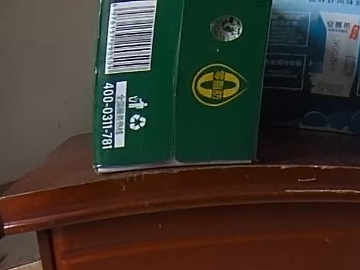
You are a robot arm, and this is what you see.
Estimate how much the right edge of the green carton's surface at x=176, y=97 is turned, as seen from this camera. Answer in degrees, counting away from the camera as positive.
-1
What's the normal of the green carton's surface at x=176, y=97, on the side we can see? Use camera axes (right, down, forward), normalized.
(0.00, 0.10, -1.00)
